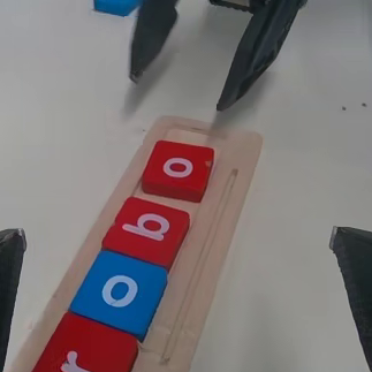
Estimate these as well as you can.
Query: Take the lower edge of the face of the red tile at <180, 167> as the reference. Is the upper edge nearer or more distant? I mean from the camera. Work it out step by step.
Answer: Normal (right, down, forward): (0.01, -0.68, -0.73)
Result: More distant.
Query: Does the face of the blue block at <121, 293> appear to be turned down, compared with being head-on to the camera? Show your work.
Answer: Normal (right, down, forward): (0.02, -0.70, -0.72)
Result: No.
